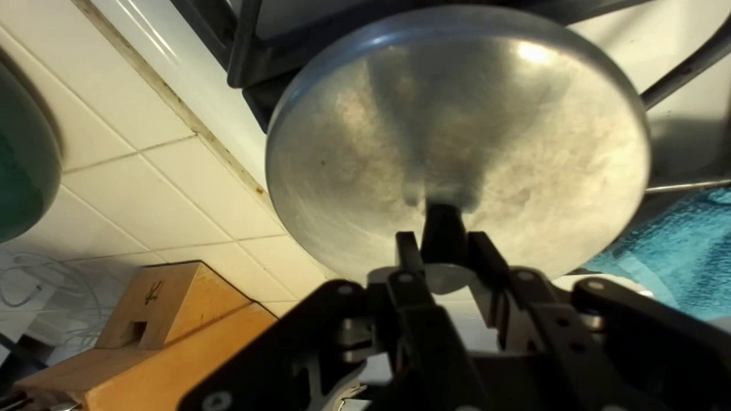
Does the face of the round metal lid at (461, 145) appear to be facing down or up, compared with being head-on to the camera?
Down
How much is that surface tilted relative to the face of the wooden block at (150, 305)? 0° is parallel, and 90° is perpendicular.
85 degrees
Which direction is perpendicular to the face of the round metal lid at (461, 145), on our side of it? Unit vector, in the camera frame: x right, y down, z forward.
(-0.12, 0.72, -0.68)
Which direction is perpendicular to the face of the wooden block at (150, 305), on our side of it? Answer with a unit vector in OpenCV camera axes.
(-0.45, -0.59, -0.68)
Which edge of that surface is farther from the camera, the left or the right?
The left edge
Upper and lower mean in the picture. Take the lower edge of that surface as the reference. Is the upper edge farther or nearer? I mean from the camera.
Farther
